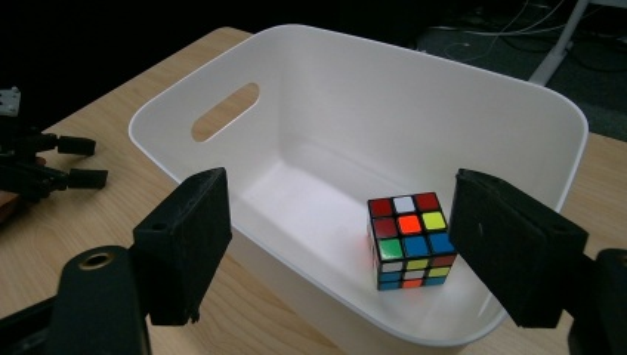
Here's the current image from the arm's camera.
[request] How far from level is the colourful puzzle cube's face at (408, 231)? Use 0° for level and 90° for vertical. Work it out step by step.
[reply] Normal (right, down, forward): x=-0.13, y=-0.64, z=-0.76
Up: x=-0.14, y=-0.63, z=-0.76
Result: 1°
